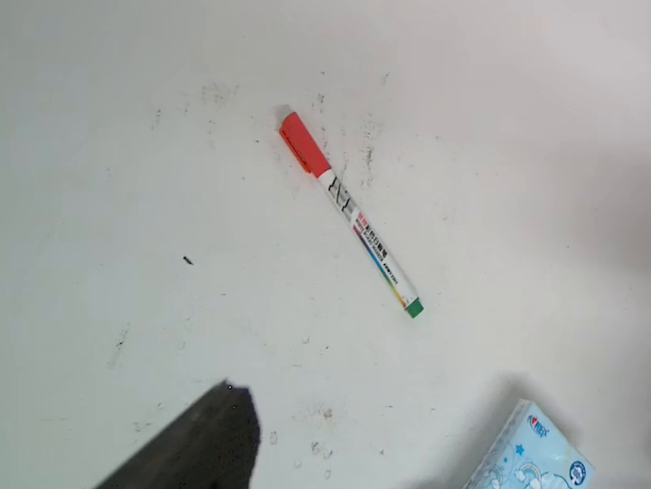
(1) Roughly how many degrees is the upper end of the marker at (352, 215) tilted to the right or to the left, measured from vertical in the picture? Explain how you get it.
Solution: Ends: upper (284, 117); lower (420, 312)
Result: to the left by 35°
